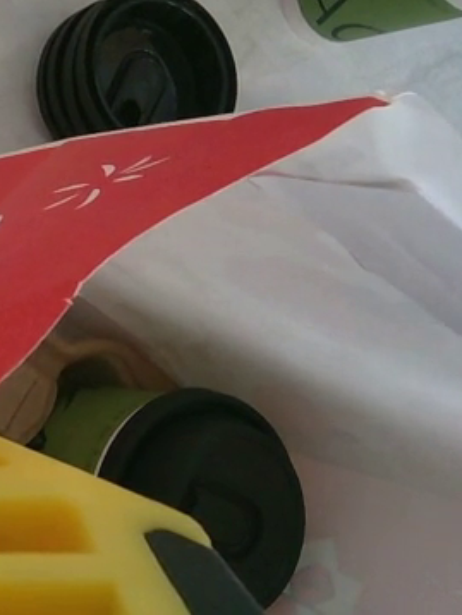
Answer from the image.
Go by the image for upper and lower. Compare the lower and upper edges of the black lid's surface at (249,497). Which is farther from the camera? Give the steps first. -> Normal (right, down, forward): [0.68, 0.09, -0.73]
Result: The lower edge
